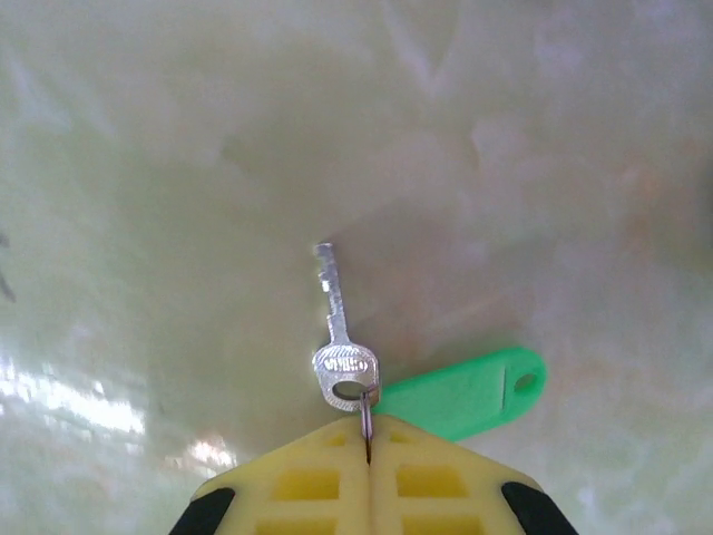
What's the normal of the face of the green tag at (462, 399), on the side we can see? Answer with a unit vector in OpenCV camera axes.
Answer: (0.23, 0.25, -0.94)
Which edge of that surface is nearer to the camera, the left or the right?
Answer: Left.
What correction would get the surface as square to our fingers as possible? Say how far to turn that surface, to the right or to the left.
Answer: Turn it left by 14 degrees.
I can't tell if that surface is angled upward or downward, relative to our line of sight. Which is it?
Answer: Down.
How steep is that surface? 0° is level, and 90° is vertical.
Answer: 1 degree.
